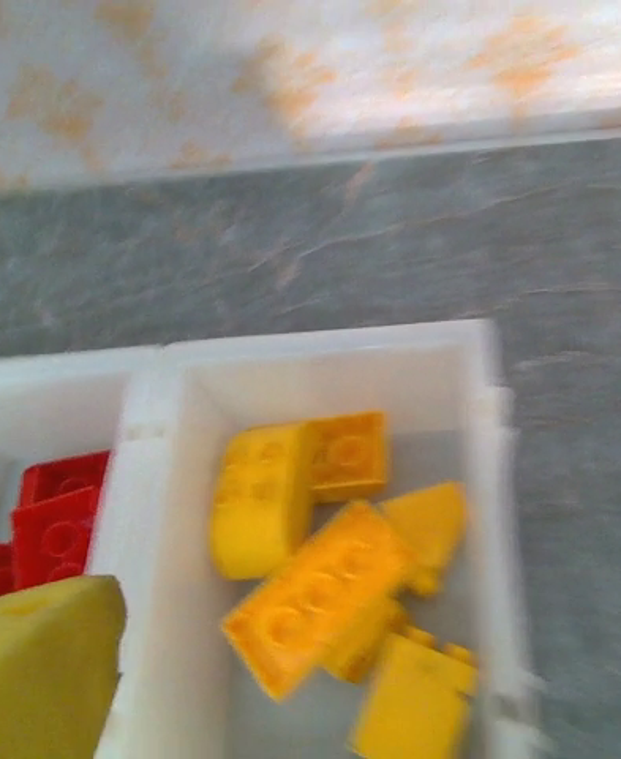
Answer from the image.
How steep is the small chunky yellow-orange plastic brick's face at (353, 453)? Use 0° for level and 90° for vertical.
6 deg

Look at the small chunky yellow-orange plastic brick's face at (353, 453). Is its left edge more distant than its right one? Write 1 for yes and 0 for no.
1

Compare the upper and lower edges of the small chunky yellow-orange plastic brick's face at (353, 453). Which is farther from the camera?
Upper

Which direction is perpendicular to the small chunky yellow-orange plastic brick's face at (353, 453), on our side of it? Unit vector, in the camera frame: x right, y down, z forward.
x=-0.31, y=-0.40, z=-0.86

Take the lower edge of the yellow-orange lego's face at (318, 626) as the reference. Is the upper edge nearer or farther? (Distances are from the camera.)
Farther

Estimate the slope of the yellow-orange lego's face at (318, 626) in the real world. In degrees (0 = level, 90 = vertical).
9 deg

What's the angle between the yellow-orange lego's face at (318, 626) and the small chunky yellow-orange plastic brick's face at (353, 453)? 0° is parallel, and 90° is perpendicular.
15 deg

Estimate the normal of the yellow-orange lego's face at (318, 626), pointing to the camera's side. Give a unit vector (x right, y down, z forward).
x=-0.15, y=-0.59, z=-0.79

